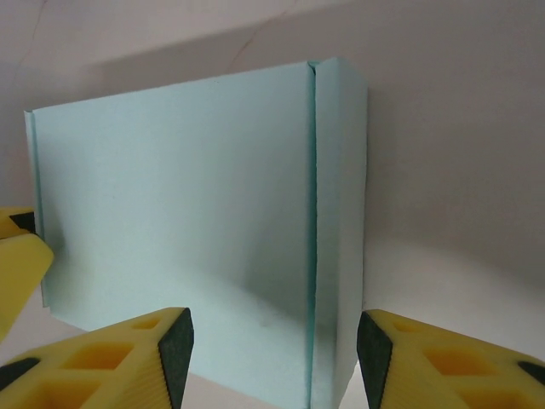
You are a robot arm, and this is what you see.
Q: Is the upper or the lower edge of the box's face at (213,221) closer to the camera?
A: upper
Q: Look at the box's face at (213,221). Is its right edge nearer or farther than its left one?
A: nearer
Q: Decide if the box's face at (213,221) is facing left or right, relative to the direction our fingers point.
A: left
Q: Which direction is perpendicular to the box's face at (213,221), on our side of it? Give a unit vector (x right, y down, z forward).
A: (-0.49, 0.13, -0.86)
